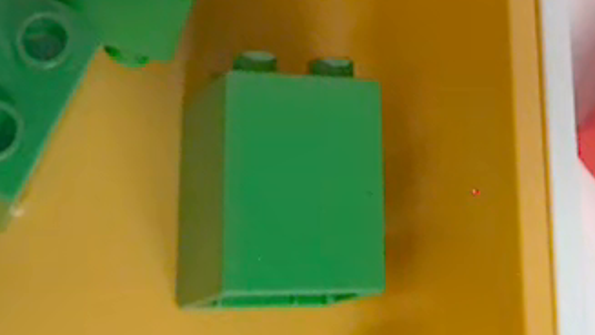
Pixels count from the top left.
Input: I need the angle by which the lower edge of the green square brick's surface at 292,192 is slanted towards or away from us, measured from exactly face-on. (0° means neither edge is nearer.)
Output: Towards by 9°.
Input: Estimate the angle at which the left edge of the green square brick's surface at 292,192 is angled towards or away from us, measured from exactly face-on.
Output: Towards by 16°.
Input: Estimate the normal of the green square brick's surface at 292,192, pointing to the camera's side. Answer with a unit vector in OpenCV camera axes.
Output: x=0.28, y=-0.16, z=-0.95
